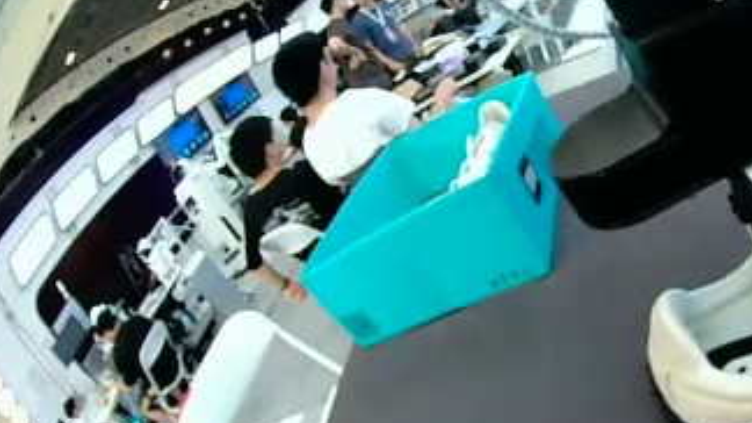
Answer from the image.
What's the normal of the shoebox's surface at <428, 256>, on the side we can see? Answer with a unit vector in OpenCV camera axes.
(-0.32, 0.55, -0.77)
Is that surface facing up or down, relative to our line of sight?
Down
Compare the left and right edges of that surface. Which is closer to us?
The right edge
